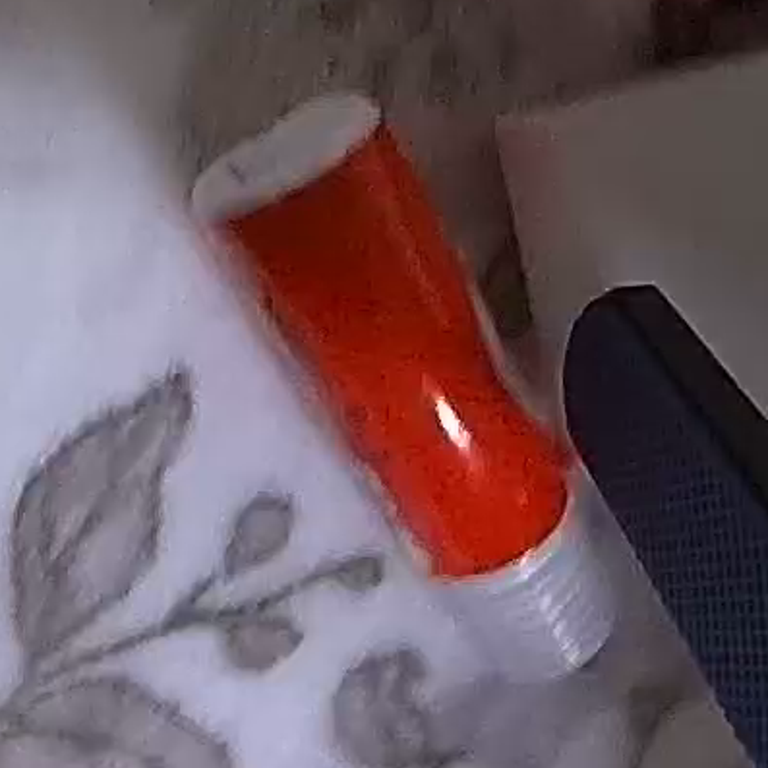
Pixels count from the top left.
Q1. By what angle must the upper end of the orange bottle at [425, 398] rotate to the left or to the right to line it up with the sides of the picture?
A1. Turn it 29° to the right.

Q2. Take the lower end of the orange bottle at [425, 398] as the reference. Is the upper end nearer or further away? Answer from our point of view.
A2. Nearer.

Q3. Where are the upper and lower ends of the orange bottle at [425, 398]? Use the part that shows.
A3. [272, 125] and [572, 670]

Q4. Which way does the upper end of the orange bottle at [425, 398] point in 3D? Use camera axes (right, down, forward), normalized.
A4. x=-0.43, y=-0.76, z=-0.49

